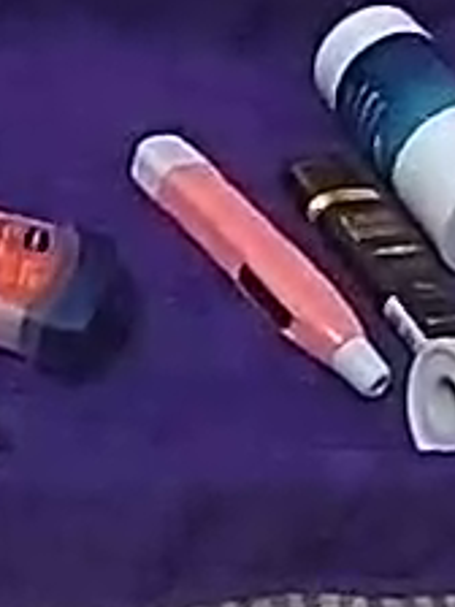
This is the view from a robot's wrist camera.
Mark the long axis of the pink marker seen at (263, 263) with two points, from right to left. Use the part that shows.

(383, 385) and (140, 144)

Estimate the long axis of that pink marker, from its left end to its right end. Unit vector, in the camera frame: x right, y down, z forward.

[0.63, 0.63, -0.45]

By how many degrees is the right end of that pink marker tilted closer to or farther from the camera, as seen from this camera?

Closer to the camera by 27°.

